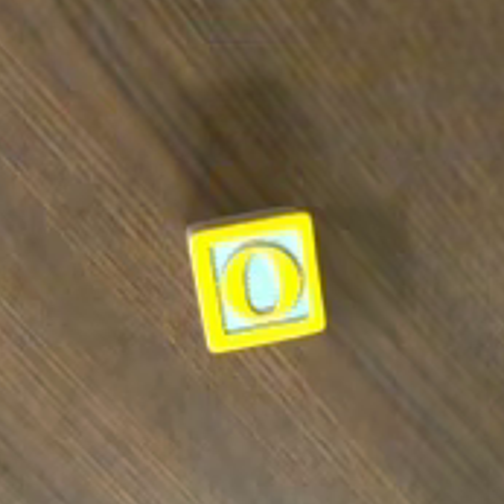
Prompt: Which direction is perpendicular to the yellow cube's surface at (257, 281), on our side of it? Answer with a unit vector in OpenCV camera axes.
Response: (0.08, 0.10, -0.99)

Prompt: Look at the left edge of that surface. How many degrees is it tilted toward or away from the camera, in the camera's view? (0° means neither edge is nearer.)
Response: 5 degrees toward

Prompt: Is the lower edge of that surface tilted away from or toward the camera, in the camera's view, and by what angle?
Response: 8 degrees away

